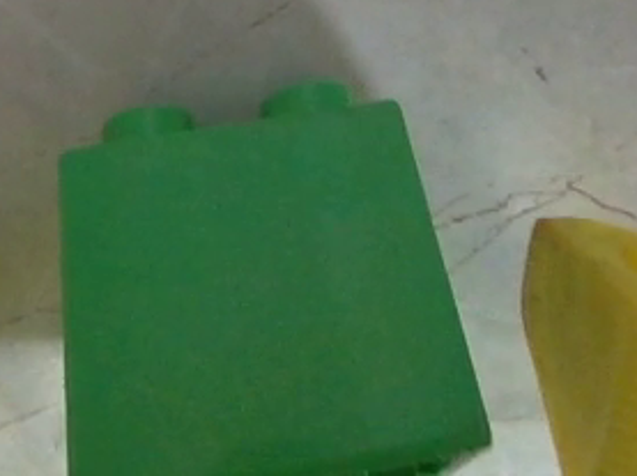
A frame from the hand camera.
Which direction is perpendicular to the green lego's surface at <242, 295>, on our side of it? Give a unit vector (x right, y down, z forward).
(0.00, -0.34, -0.94)
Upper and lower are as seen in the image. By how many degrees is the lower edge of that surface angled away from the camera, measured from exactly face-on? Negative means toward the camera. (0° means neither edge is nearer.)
-16
